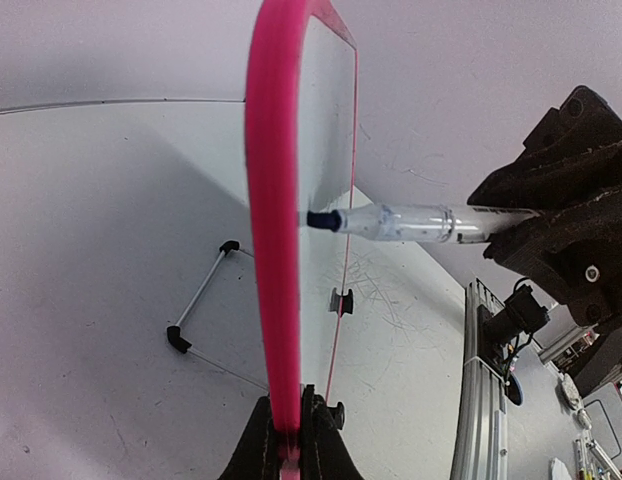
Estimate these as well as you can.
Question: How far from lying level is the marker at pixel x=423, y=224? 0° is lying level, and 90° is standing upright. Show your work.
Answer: Ends: right x=539, y=223; left x=307, y=225
Axis, left to right (right, down, forward): [0.96, -0.02, 0.27]
Up: [0.54, -0.68, -0.50]
Result: 24 degrees

